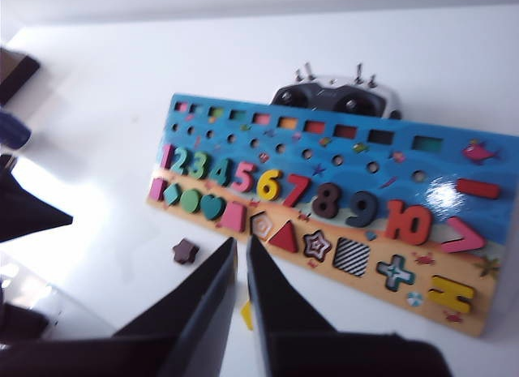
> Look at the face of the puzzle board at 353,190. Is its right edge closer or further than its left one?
Closer.
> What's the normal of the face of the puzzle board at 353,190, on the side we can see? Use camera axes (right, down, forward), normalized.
(-0.53, -0.13, -0.84)
